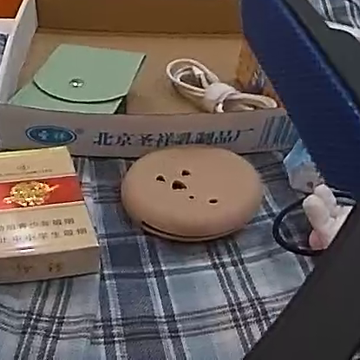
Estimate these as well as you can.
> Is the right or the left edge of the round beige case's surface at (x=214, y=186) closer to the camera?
left
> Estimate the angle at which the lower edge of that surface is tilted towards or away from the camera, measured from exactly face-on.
towards by 48°
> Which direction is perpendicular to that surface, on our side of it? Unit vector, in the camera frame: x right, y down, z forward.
x=0.14, y=-0.73, z=-0.66
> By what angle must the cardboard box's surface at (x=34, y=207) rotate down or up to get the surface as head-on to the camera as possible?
turn it down by 45°
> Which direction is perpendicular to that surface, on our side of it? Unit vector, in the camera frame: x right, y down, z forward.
x=0.07, y=-0.74, z=-0.67
